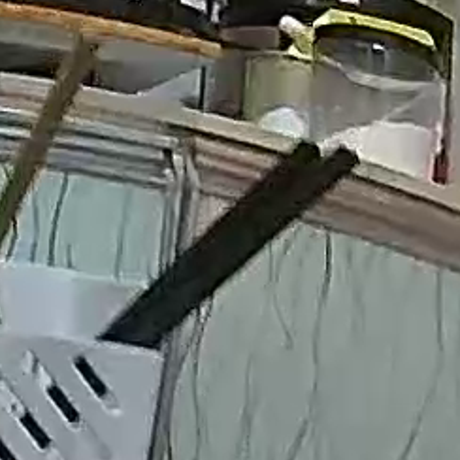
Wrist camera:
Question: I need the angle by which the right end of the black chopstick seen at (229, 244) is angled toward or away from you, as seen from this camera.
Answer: Toward me by 5 degrees.

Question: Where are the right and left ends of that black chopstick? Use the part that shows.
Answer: (344, 142) and (115, 350)

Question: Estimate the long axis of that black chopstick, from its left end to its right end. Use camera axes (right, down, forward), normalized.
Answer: [0.71, -0.70, -0.07]

